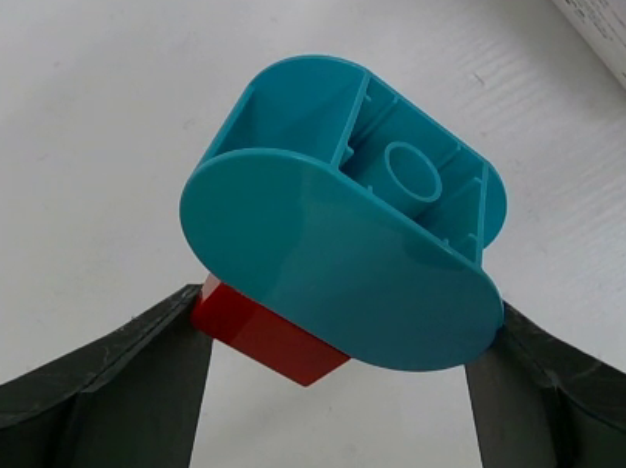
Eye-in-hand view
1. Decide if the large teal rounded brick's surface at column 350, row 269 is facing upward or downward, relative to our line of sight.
downward
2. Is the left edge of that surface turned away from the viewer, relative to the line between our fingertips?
yes
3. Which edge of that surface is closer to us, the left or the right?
the right edge
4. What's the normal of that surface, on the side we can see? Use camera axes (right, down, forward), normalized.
[-0.25, 0.69, -0.68]
